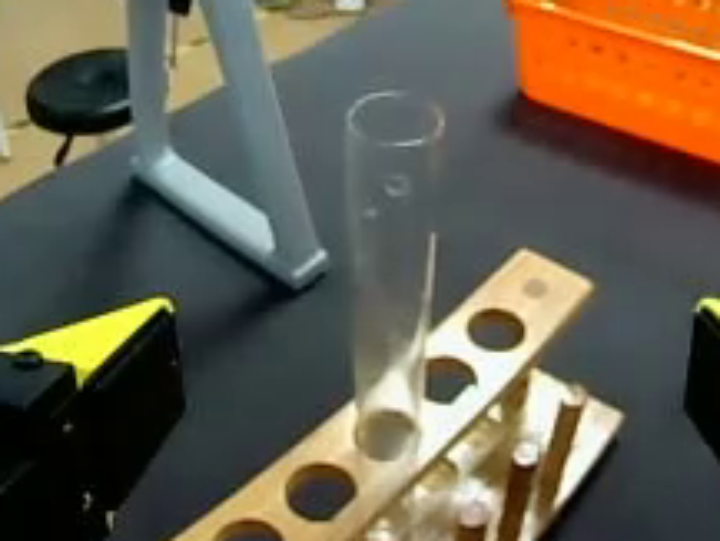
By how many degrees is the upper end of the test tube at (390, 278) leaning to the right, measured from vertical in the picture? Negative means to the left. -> 2
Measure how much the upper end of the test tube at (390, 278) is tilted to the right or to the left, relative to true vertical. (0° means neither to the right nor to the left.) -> 3 deg right
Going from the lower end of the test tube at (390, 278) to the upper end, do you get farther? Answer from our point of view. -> No
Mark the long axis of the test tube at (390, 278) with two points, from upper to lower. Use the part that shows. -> (396, 91) and (385, 462)
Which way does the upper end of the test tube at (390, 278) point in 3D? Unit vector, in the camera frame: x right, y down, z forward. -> x=0.00, y=-0.70, z=-0.71
